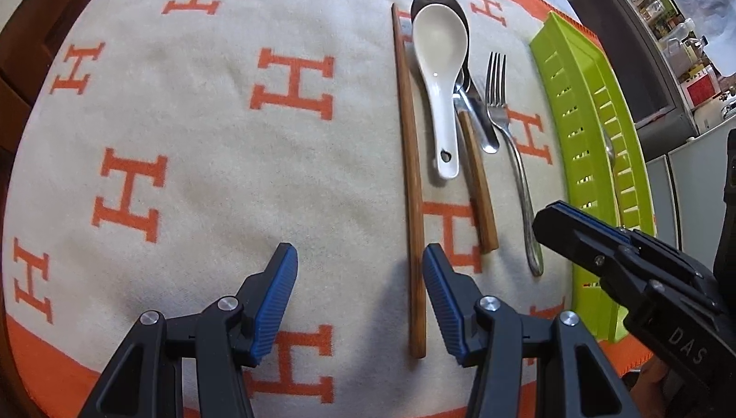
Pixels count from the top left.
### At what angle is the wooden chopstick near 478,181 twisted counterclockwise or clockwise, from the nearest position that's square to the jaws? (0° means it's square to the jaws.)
9 degrees counterclockwise.

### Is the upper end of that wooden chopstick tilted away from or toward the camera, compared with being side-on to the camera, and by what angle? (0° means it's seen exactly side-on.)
4 degrees away from the camera.

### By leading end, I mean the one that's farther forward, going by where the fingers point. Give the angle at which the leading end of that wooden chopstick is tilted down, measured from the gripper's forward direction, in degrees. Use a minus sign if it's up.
-64

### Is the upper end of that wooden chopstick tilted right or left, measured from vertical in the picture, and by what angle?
11 degrees left.

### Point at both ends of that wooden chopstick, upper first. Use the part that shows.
462,110 and 489,253

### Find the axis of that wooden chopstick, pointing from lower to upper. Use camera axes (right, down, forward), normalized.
x=-0.15, y=-0.99, z=0.04

